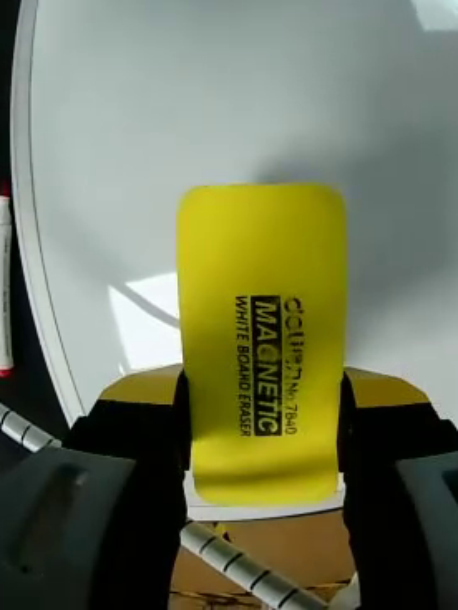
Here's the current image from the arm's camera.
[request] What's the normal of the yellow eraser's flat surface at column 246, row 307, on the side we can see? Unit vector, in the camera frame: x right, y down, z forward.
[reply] x=-0.11, y=0.11, z=-0.99
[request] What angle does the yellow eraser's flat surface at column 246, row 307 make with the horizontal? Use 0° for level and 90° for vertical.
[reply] 7°
